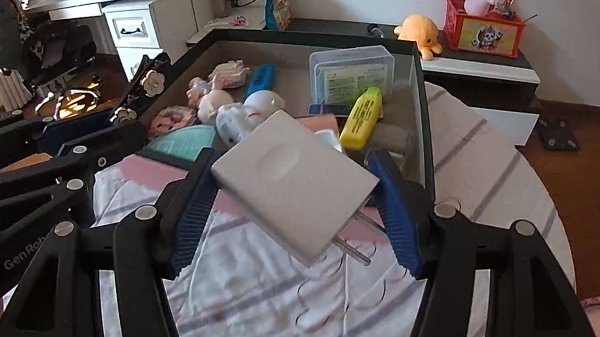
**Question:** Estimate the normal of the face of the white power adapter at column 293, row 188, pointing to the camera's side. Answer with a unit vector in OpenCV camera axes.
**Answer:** [0.00, -0.43, -0.90]

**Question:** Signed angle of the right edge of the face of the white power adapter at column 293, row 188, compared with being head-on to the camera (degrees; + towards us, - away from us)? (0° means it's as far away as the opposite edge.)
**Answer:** 1

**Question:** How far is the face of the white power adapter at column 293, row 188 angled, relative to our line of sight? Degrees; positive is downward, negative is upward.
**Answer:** -22

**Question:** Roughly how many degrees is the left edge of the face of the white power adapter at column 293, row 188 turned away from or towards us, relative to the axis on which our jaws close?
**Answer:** away from us by 1 degree

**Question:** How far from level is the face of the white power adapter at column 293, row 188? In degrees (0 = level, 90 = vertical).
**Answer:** 14 degrees

